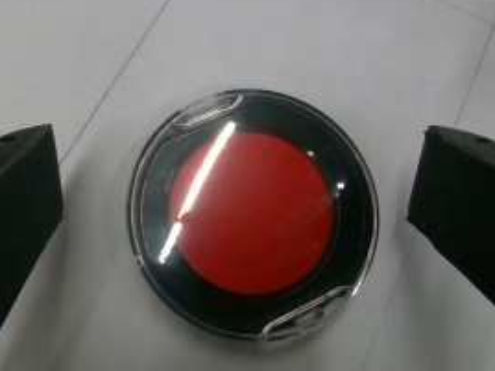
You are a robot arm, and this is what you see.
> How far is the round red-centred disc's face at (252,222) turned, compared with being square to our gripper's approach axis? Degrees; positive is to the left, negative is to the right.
-6
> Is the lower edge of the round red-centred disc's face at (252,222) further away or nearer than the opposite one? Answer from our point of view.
Nearer
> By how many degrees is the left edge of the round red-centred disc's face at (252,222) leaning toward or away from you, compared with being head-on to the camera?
11° toward
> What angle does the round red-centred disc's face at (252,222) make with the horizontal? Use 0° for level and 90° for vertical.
1°
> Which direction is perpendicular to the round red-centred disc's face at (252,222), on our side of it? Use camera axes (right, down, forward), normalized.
[0.17, -0.23, -0.96]
